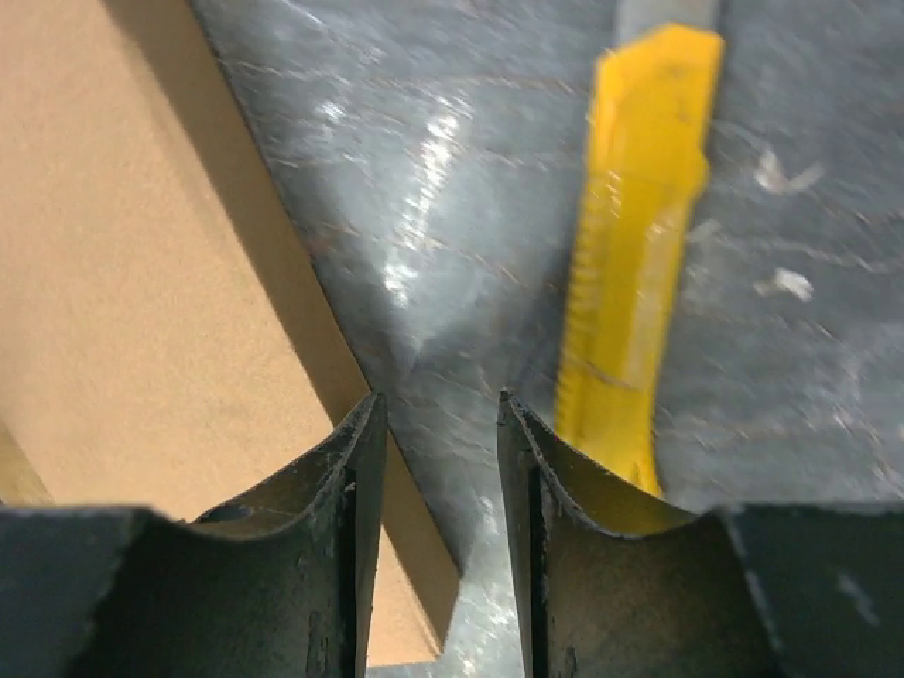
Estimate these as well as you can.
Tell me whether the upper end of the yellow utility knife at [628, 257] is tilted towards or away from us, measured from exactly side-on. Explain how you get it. Ends: upper [672, 0]; lower [588, 479]
Axis, lower to upper (right, down, forward): [0.05, -0.92, -0.40]
Result: towards
